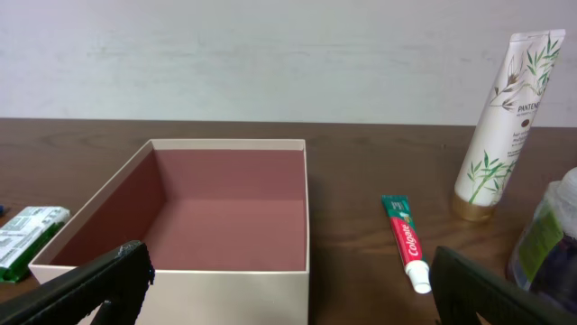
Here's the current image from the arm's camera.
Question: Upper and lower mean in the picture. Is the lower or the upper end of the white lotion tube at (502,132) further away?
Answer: the lower end

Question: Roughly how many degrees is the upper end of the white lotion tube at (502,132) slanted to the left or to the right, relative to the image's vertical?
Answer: 21 degrees to the right

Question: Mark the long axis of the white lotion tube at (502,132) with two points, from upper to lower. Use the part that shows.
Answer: (542,28) and (468,221)

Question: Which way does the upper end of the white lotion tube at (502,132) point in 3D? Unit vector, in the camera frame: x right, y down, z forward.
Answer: (-0.02, -0.86, -0.50)

